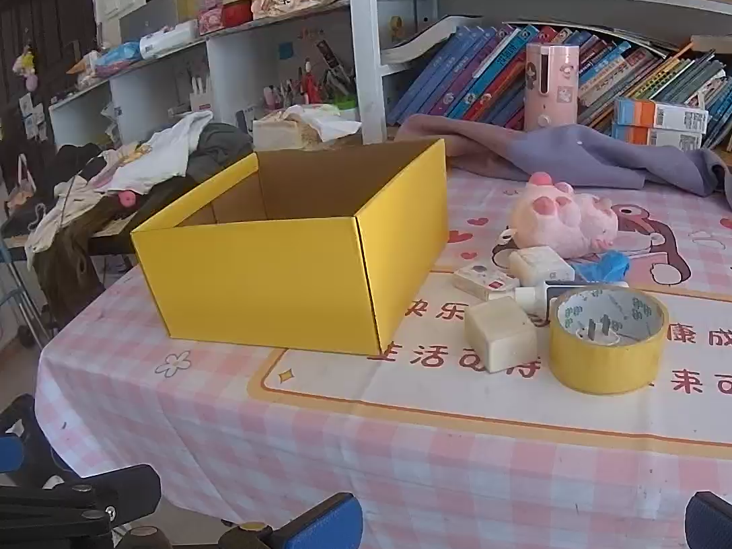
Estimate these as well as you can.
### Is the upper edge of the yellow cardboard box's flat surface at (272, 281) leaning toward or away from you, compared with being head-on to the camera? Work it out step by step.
Normal (right, down, forward): [-0.37, 0.50, -0.78]
Result: toward

